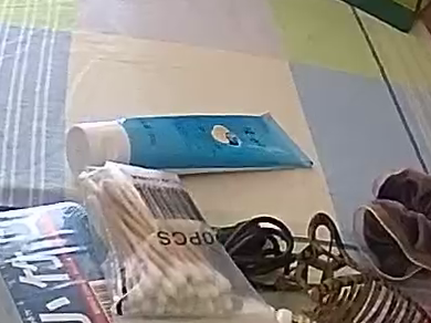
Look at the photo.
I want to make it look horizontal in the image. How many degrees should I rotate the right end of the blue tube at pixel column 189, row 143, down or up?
turn it up by 1 degree
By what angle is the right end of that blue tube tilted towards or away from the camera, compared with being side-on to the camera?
away by 41 degrees
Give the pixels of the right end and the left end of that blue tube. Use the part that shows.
column 311, row 148 and column 66, row 142
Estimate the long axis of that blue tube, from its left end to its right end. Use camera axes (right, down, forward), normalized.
x=0.74, y=-0.01, z=0.67
